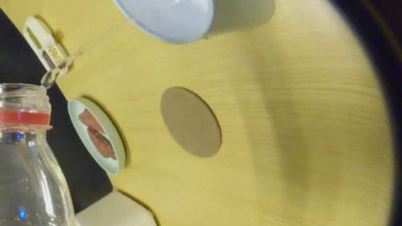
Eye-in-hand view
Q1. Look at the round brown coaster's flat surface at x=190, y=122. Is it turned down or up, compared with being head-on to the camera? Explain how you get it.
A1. Normal (right, down, forward): [-0.67, 0.34, -0.66]
Result: Down.

